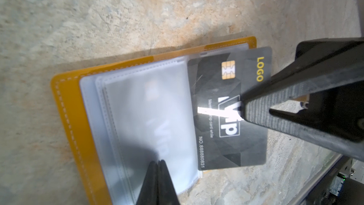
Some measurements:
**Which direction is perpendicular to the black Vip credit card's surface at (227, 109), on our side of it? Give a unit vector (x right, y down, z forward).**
x=0.16, y=0.30, z=-0.94

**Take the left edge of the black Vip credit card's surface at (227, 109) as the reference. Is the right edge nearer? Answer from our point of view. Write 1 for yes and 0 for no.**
0

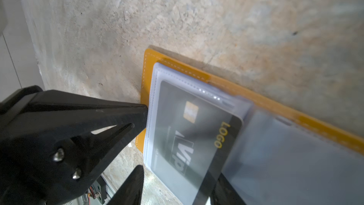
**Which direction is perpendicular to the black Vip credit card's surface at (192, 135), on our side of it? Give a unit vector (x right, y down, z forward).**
x=-0.55, y=0.23, z=-0.80

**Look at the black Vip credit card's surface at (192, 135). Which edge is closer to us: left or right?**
The right edge.

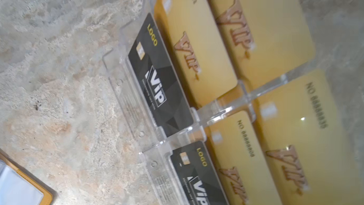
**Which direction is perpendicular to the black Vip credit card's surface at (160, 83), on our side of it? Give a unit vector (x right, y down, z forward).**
x=-0.67, y=0.22, z=-0.71

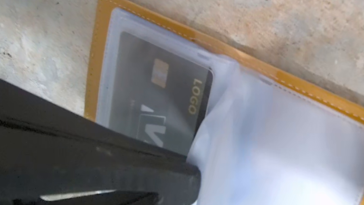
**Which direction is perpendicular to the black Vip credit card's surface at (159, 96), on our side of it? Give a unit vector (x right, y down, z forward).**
x=-0.65, y=0.20, z=-0.73

